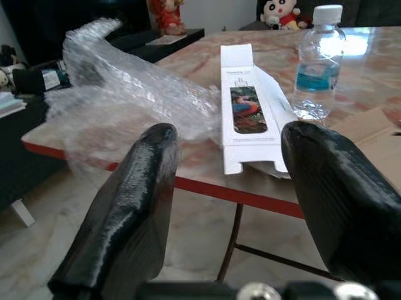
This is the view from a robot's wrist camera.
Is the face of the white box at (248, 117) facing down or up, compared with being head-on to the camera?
Up.
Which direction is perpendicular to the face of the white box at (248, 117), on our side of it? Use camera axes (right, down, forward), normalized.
(-0.08, -0.82, -0.56)
